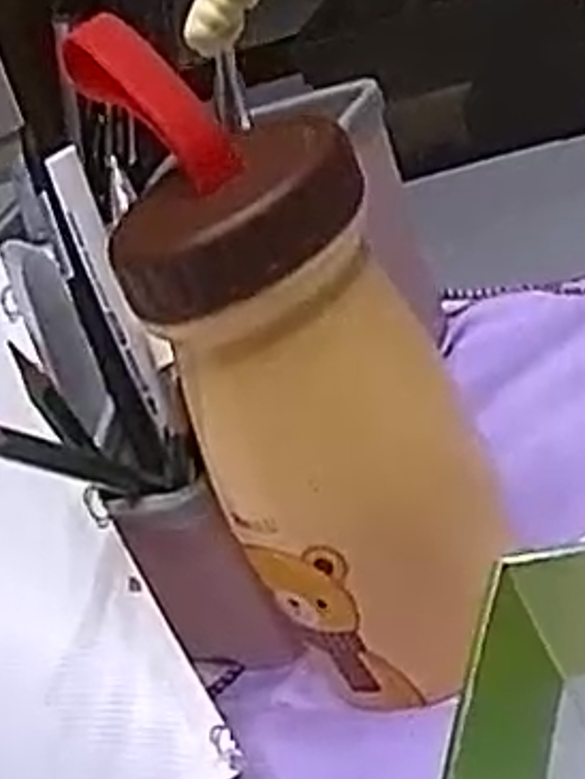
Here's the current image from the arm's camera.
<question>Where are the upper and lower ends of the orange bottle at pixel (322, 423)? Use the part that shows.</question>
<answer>(210, 145) and (458, 692)</answer>
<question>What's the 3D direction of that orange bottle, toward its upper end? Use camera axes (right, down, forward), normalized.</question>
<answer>x=-0.41, y=-0.83, z=-0.39</answer>
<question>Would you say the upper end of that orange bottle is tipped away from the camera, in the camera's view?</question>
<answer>no</answer>
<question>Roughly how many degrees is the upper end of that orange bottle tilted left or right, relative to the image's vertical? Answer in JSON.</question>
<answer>{"direction": "left", "degrees": 24}</answer>
